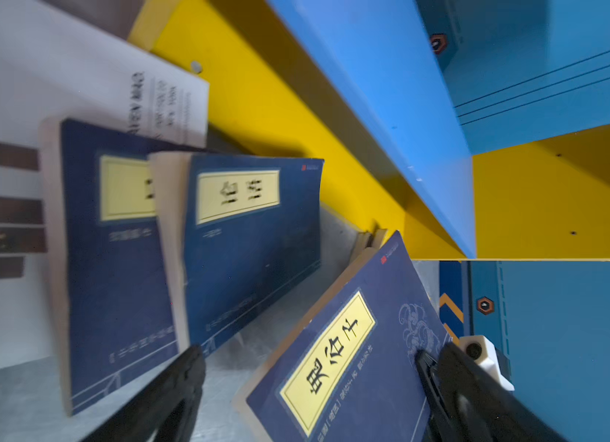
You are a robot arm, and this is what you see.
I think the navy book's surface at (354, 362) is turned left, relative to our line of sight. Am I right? nope
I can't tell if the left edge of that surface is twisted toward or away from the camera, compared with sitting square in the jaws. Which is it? toward
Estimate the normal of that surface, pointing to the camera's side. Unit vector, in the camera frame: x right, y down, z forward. [0.59, -0.25, -0.77]
